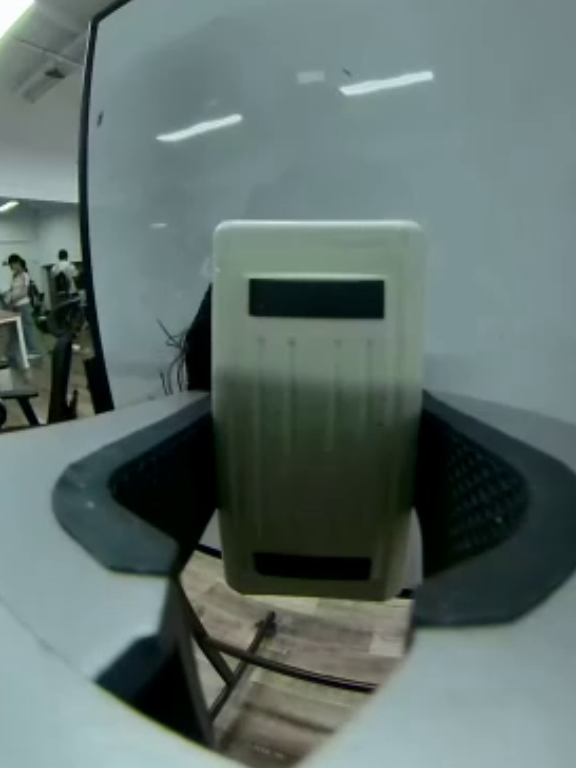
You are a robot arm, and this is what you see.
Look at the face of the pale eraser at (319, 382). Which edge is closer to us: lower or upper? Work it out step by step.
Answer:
Normal (right, down, forward): (-0.13, 0.34, -0.93)
Result: upper
